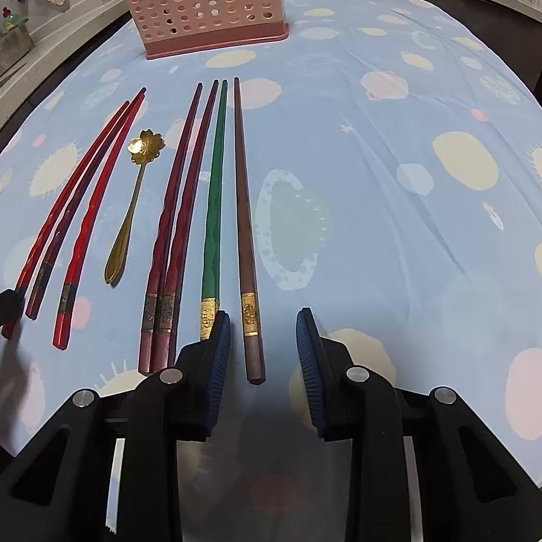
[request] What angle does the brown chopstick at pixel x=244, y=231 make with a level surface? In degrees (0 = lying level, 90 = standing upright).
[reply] 1°
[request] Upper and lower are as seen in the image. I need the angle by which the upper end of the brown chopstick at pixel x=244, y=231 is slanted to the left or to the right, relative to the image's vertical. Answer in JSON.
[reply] {"direction": "left", "degrees": 4}
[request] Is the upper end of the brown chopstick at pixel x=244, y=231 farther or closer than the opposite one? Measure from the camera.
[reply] farther
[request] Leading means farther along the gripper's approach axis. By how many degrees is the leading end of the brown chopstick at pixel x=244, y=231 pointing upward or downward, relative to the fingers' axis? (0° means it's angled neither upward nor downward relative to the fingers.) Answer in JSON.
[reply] {"direction": "up", "degrees": 45}
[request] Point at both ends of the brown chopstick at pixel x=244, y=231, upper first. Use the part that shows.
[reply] x=236, y=78 and x=256, y=385
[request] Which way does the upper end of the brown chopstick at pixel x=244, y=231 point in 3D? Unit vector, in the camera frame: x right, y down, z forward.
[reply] (-0.10, -0.90, 0.43)
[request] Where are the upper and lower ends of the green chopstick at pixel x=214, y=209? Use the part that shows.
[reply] x=225, y=80 and x=209, y=339
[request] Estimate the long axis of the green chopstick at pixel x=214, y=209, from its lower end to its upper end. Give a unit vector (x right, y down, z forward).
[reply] (-0.06, -0.91, 0.42)
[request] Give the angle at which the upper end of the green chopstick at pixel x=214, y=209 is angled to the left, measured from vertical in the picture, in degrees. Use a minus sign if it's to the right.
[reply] -3
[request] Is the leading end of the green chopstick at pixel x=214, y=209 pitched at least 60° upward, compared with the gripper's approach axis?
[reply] no
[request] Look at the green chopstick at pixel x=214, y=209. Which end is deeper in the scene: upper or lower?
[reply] upper
